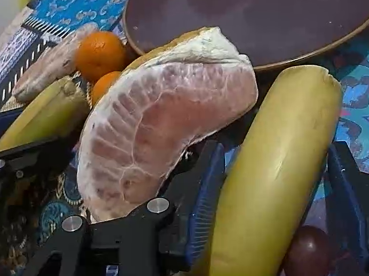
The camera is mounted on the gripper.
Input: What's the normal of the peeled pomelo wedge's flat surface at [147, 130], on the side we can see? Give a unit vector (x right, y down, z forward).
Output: x=-0.07, y=0.20, z=-0.98
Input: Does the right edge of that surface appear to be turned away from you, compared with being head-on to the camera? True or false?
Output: False.
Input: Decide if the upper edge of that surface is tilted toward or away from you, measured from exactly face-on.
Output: Toward.
